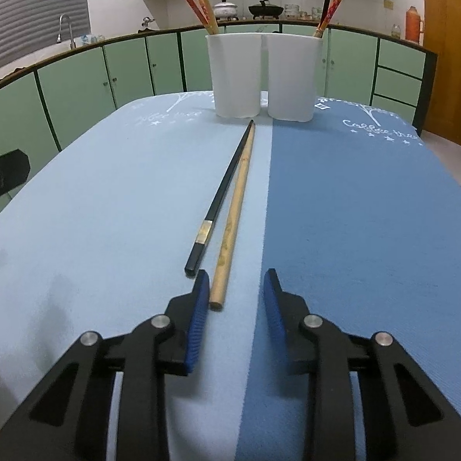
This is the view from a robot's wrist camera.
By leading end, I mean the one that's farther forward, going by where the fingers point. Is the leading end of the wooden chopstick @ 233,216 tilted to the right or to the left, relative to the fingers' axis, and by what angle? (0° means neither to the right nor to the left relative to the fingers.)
Right by 9 deg.
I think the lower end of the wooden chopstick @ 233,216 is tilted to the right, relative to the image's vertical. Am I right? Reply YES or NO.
NO
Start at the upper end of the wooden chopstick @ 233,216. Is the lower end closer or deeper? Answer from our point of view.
Closer.
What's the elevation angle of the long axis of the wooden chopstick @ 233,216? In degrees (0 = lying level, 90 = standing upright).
0 deg.
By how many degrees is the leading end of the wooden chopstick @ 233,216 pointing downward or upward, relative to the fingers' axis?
Up by 30 deg.
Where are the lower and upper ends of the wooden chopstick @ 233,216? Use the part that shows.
215,310 and 253,123
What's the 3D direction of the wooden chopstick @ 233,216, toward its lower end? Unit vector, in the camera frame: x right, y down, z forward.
[-0.15, 0.73, -0.67]
